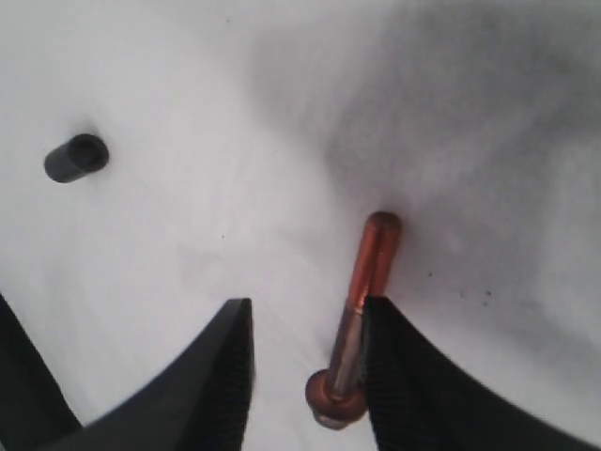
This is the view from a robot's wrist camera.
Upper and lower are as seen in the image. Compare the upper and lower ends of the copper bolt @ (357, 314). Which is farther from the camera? Lower
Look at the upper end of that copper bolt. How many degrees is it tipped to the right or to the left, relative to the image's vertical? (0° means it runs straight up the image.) Right by 15 deg
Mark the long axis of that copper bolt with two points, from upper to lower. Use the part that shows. (384, 211) and (327, 426)
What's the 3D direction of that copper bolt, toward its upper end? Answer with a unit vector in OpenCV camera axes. [0.16, -0.87, -0.47]
